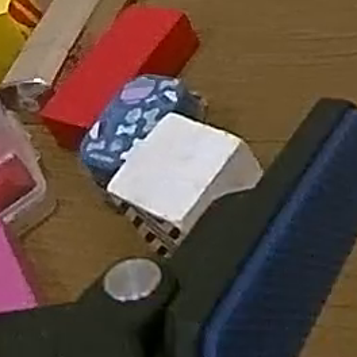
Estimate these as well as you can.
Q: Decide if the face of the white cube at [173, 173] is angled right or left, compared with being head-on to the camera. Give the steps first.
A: Normal (right, down, forward): x=-0.50, y=-0.55, z=-0.67
Result: Left.
